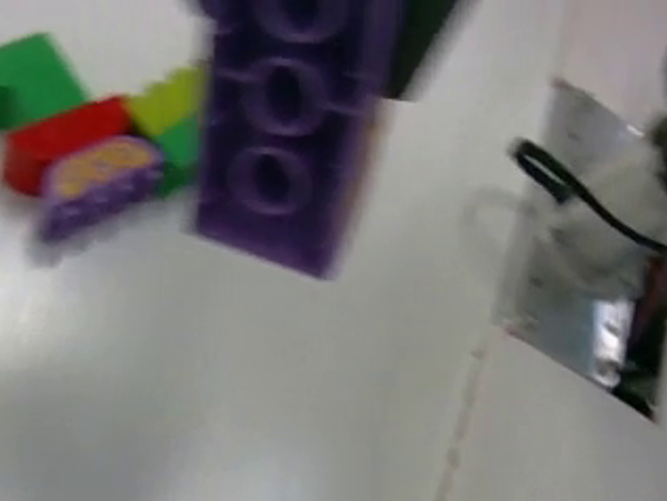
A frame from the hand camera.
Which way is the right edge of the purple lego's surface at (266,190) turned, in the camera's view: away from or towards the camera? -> Towards the camera.
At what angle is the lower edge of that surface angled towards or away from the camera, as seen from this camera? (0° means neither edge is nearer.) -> Away from the camera by 26°.
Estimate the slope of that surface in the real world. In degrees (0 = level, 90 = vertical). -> 75°.
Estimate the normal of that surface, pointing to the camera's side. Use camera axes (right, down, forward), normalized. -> [-0.34, 0.45, -0.82]
